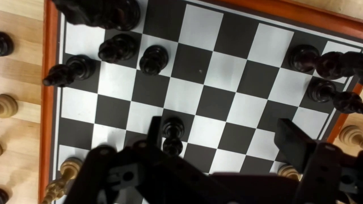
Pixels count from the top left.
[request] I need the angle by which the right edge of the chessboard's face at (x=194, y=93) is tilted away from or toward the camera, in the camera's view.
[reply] away from the camera by 4 deg
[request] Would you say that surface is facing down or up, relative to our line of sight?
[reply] down
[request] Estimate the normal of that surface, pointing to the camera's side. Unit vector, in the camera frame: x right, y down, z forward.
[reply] x=0.00, y=0.32, z=-0.95
